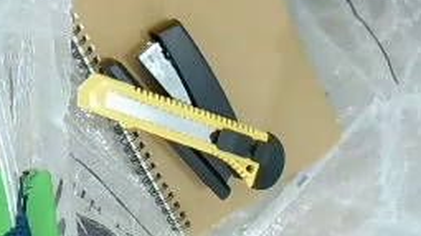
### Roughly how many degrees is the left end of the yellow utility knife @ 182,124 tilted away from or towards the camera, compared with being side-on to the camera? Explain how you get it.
Ends: left 80,84; right 284,164
Axis, right to left (right, down, forward): (-0.81, -0.33, -0.49)
Result: Towards the camera by 28°.

